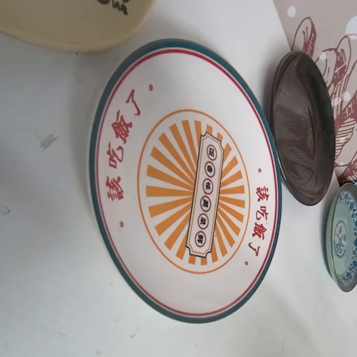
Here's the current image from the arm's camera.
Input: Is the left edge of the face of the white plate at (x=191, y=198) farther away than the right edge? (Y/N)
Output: N
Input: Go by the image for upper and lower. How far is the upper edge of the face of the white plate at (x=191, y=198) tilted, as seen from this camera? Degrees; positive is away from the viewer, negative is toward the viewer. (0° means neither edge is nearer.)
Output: 6
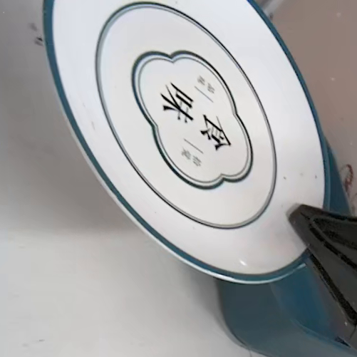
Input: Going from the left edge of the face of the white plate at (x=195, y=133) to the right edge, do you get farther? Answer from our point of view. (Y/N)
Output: Y
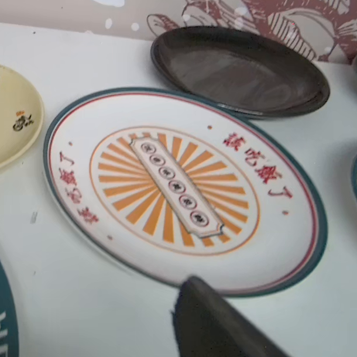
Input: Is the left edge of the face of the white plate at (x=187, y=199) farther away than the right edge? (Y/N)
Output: N
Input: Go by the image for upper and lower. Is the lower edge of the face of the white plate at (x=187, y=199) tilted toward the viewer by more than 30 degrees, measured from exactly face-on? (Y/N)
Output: Y
